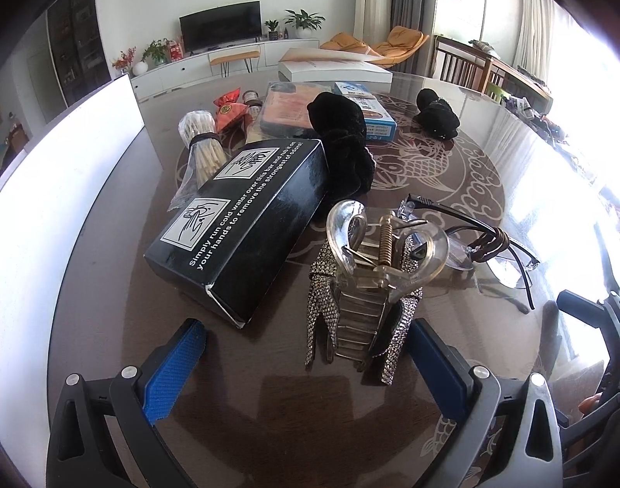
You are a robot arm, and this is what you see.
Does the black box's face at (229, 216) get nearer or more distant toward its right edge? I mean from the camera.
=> Nearer.
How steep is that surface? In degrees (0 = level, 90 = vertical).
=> 13 degrees.
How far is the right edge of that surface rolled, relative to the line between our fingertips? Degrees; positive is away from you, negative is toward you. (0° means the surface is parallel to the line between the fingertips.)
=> -14
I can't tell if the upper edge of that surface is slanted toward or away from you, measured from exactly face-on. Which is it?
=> Away.
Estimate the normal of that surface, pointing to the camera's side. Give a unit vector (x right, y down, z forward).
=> (-0.20, -0.61, -0.77)
